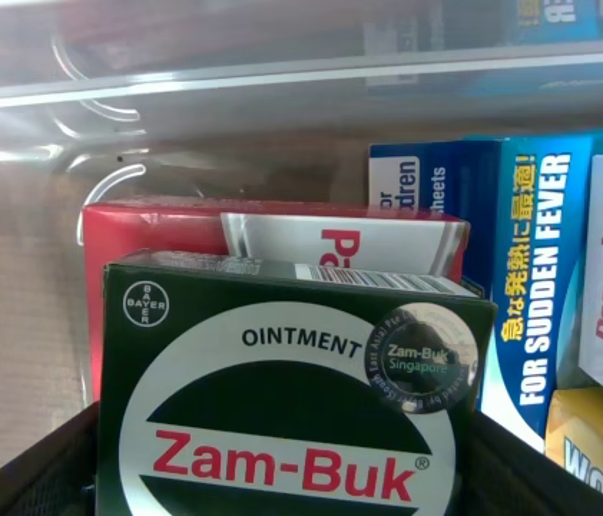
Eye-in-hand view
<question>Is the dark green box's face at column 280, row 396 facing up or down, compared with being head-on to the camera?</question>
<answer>down</answer>
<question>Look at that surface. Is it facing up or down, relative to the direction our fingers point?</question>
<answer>up</answer>
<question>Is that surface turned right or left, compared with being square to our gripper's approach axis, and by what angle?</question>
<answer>left by 3°</answer>
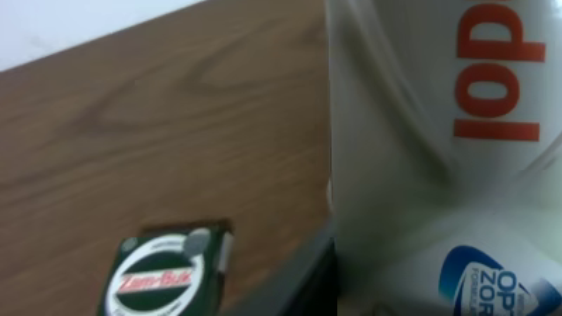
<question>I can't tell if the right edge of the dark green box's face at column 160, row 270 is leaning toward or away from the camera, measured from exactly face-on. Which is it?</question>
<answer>toward</answer>
